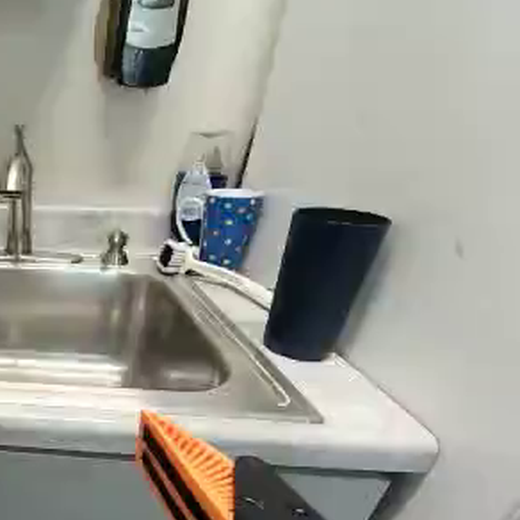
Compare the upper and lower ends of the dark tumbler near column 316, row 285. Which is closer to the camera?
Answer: the upper end
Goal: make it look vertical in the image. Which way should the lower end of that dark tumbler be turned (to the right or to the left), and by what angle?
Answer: turn it to the right by 22°
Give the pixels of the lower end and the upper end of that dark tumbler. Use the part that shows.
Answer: column 288, row 355 and column 346, row 209
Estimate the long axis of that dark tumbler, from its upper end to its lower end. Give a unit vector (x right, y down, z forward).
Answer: x=-0.22, y=0.92, z=0.33
